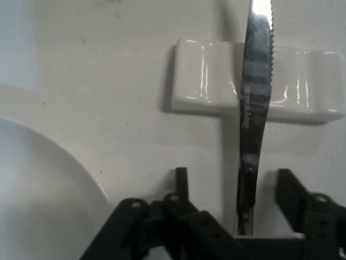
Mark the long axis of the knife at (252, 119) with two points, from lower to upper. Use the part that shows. (243, 235) and (263, 0)
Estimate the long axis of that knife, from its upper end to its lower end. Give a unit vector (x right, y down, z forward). [-0.06, 0.99, 0.10]
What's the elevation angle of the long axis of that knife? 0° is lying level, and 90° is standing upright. 12 degrees
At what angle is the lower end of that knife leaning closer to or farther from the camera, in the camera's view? 3 degrees farther
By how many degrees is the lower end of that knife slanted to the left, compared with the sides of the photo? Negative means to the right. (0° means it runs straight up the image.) 5
